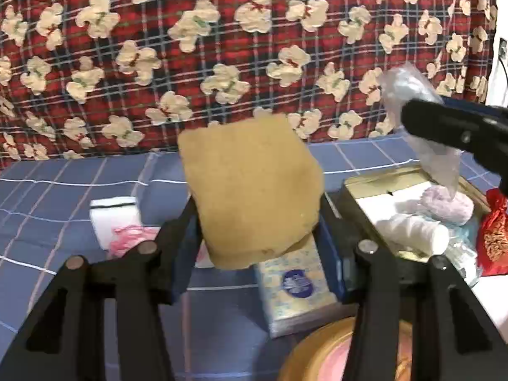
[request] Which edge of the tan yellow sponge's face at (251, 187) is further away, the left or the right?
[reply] The right edge
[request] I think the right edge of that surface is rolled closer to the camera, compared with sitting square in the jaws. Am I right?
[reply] No
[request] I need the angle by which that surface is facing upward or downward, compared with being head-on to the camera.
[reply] 27° upward
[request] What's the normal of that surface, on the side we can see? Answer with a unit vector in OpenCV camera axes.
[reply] x=0.18, y=-0.43, z=-0.89
